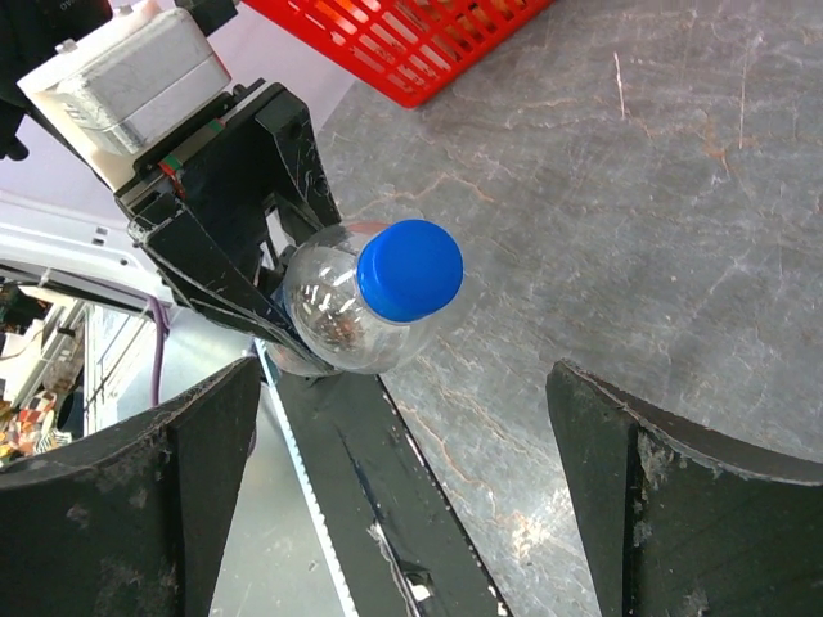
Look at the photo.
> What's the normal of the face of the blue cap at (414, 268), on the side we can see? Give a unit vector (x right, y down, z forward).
[0.23, -0.17, -0.96]
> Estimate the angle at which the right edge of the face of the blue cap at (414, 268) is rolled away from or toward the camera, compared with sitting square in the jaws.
12 degrees away.
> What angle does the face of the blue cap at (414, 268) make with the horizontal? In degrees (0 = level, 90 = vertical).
55 degrees.
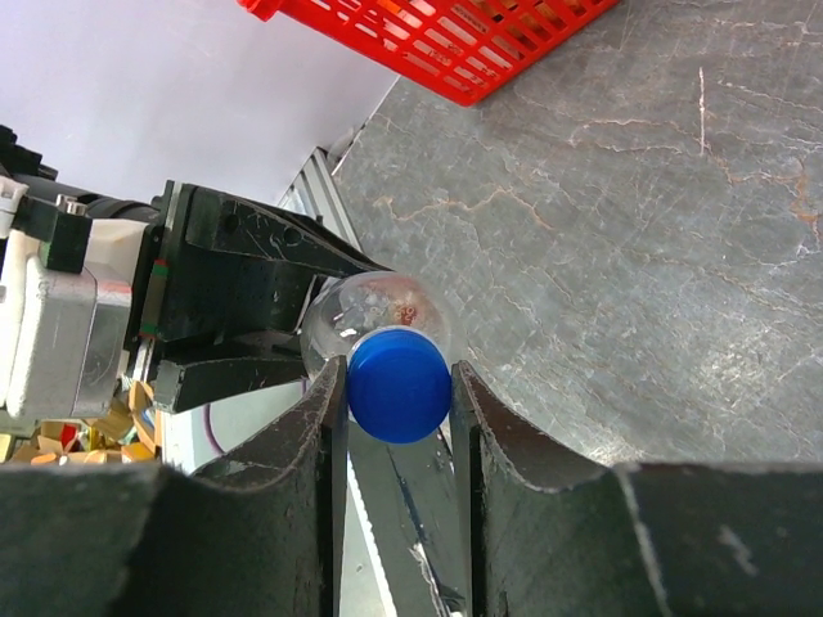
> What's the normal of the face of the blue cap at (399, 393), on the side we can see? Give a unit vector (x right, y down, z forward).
[-0.01, 0.09, -1.00]
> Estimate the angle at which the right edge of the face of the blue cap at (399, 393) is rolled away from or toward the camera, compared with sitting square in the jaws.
1 degree toward.
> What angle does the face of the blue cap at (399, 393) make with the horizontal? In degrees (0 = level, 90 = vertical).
51 degrees.
